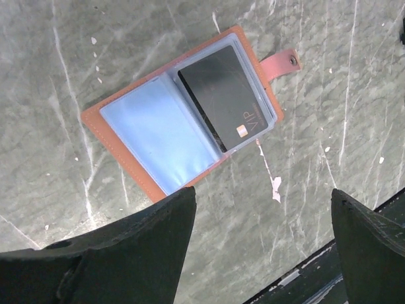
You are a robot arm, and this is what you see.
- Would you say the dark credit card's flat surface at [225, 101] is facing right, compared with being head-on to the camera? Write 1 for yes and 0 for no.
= 1
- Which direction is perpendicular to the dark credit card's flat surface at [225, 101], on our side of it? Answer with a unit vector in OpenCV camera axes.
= [0.20, 0.26, -0.94]
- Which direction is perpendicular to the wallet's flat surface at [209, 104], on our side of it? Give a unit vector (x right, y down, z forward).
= [0.19, 0.26, -0.95]
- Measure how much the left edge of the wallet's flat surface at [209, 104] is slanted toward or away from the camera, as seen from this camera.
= 12 degrees toward the camera
